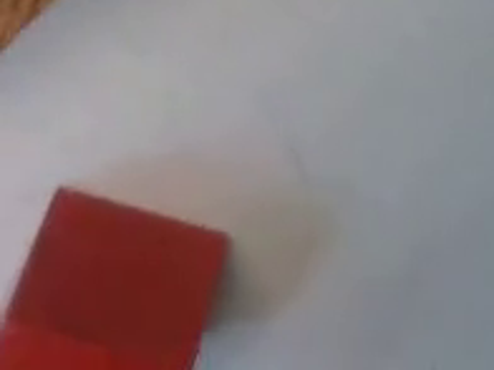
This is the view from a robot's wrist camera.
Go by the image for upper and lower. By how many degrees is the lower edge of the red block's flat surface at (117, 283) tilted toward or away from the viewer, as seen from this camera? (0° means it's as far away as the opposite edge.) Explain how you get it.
Normal (right, down, forward): x=0.32, y=-0.65, z=-0.69
Result: Toward the viewer by 40°.

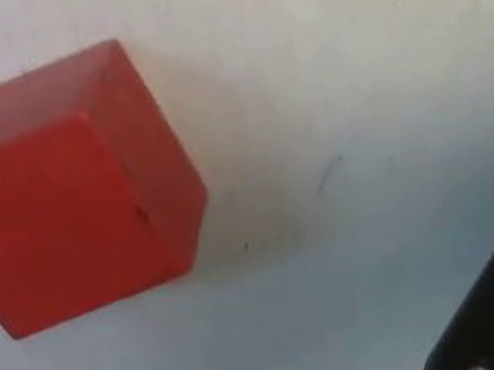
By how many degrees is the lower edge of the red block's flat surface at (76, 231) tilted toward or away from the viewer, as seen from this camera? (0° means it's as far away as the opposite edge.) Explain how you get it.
Normal (right, down, forward): x=-0.06, y=0.45, z=-0.89
Result: Away from the viewer by 30°.

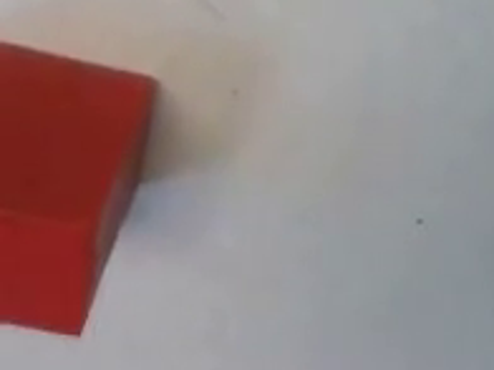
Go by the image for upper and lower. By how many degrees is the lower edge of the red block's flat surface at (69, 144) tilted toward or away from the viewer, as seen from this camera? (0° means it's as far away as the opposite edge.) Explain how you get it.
Normal (right, down, forward): x=0.13, y=-0.56, z=-0.82
Result: Toward the viewer by 36°.

